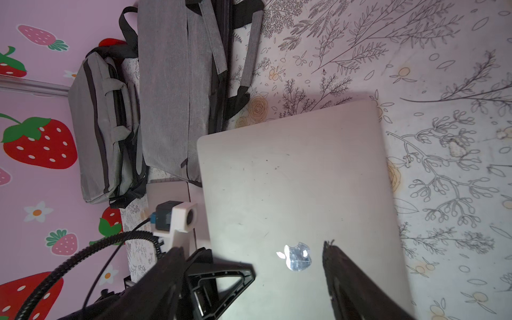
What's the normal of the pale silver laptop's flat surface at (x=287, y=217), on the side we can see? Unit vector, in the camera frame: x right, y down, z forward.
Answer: x=-0.20, y=-0.03, z=-0.98
